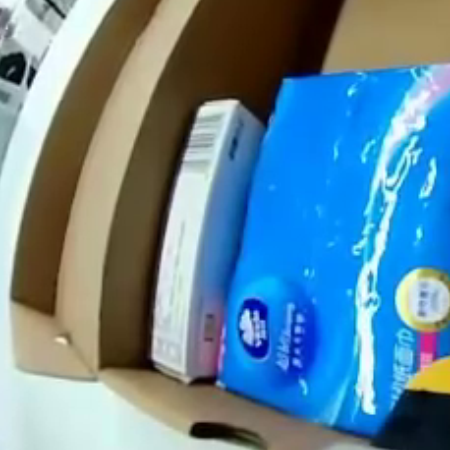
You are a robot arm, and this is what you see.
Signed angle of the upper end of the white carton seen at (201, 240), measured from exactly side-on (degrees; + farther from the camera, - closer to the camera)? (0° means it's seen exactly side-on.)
7
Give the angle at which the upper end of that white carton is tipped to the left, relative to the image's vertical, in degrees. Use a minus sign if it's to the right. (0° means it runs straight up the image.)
-10
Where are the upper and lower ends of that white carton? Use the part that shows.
(237, 100) and (188, 384)
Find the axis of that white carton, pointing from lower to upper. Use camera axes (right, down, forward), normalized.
(0.22, -0.96, 0.16)
